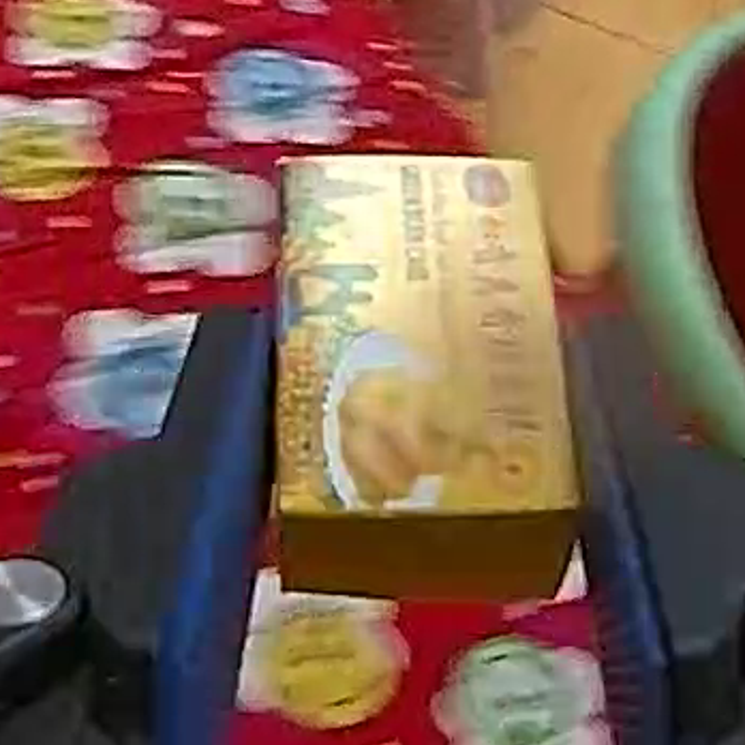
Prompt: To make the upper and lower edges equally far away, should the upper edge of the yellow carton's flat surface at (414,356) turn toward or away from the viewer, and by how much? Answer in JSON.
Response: {"turn": "toward", "degrees": 34}

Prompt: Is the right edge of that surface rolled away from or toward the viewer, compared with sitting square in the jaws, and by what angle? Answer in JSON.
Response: {"direction": "away", "degrees": 3}

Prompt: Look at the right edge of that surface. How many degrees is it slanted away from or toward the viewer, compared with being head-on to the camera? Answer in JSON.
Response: {"direction": "away", "degrees": 3}

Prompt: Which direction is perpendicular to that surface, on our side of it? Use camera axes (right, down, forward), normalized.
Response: [0.03, -0.55, -0.83]

